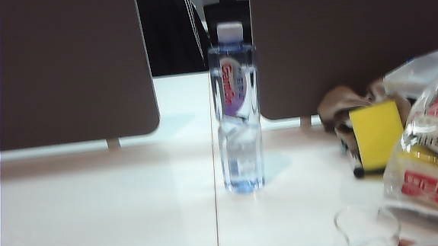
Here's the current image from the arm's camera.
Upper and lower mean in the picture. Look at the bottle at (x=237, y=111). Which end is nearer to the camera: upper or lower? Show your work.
Ends: lower (x=243, y=192); upper (x=230, y=22)
Axis, upper to lower (right, down, forward): [0.09, 0.95, 0.31]
Result: upper
